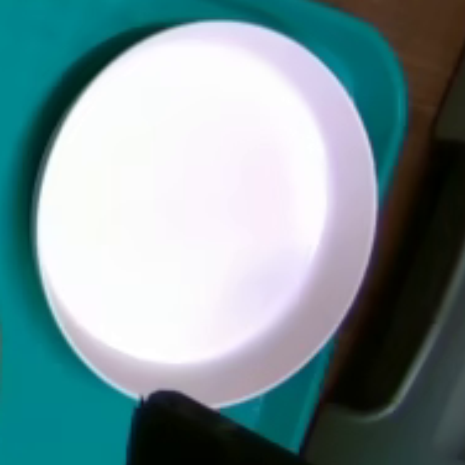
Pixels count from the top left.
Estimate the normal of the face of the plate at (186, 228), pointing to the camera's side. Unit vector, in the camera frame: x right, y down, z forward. [0.65, 0.17, -0.74]
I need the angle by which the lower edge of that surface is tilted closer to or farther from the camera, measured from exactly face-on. Farther from the camera by 13°.
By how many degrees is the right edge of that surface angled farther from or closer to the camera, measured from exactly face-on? Farther from the camera by 39°.
